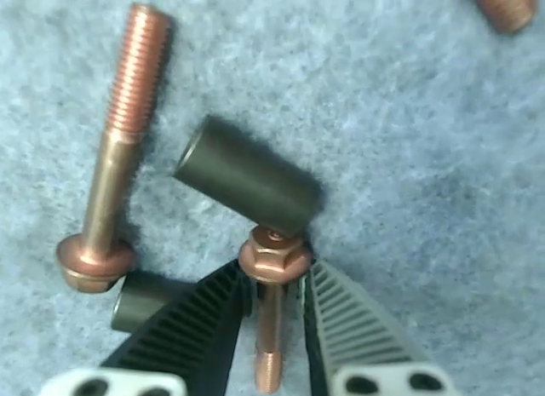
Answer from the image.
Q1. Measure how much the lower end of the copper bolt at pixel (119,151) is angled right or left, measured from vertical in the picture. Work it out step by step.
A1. Ends: lower (84,292); upper (153,7)
Result: 14° left.

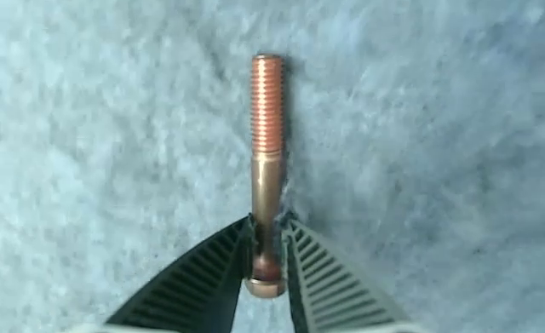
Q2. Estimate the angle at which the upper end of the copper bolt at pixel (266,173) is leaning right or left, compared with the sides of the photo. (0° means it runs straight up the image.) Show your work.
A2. Ends: upper (266,54); lower (265,297)
Result: 0°.

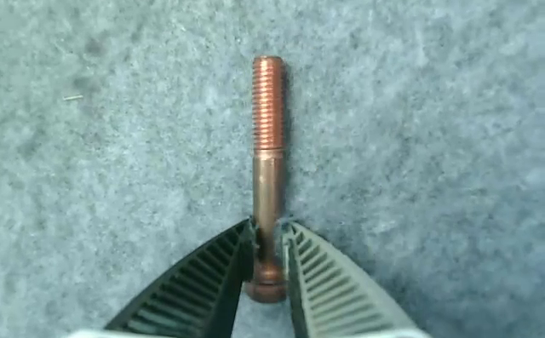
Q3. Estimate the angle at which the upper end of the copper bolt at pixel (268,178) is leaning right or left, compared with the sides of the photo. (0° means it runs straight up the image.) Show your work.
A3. Ends: upper (269,56); lower (266,302)
Result: 1° right.

